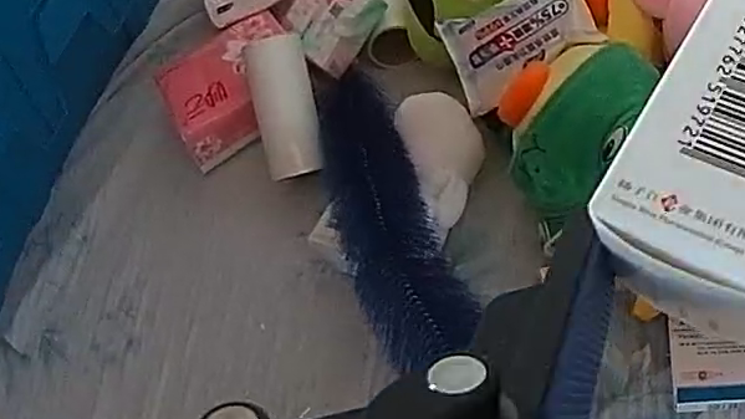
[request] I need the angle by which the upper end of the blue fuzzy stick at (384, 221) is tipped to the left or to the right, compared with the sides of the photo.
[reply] 18 degrees left
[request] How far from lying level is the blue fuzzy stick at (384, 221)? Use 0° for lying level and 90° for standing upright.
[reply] 13 degrees
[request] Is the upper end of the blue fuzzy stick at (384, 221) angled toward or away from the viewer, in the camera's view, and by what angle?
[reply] 50 degrees away
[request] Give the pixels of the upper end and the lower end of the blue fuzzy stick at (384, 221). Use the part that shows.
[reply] (341, 74) and (437, 365)
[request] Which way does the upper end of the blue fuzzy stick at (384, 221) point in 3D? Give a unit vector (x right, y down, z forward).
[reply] (-0.19, -0.63, 0.75)
